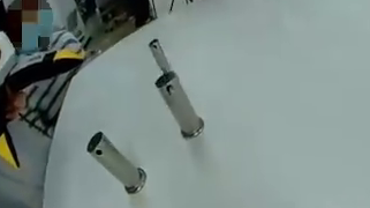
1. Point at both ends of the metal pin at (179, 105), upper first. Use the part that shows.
(162, 74) and (197, 135)
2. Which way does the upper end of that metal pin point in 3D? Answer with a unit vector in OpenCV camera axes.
x=-0.41, y=-0.70, z=-0.58
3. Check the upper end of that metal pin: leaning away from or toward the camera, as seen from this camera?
toward the camera
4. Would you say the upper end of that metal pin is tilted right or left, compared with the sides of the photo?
left
